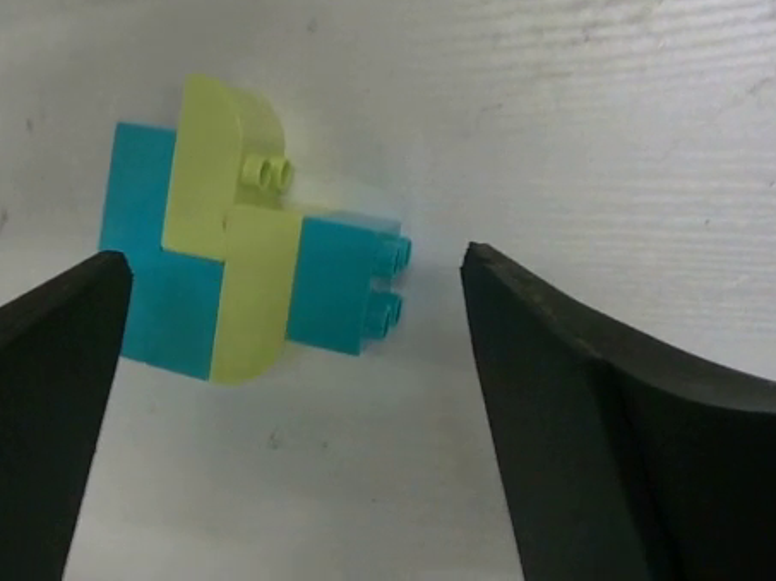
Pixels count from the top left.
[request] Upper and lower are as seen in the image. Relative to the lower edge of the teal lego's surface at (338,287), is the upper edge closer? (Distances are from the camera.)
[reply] yes
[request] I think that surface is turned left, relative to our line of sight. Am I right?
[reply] yes
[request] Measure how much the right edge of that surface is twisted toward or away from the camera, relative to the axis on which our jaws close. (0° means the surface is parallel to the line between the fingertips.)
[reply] toward the camera by 15 degrees
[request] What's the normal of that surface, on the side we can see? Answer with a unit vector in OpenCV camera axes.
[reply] [-0.17, 0.16, -0.97]
